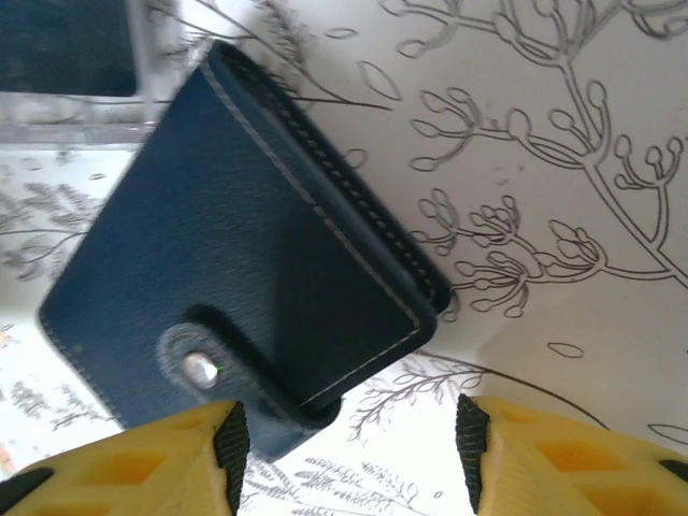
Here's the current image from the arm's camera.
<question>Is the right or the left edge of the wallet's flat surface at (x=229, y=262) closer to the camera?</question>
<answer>Right.</answer>
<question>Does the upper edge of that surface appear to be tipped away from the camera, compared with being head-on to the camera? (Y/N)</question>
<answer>N</answer>
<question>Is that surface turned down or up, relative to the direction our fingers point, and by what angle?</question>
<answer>8° up.</answer>
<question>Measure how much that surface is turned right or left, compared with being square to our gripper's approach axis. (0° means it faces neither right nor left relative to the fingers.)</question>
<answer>21° left.</answer>
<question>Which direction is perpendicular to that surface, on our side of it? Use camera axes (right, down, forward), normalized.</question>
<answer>[-0.36, 0.28, -0.89]</answer>
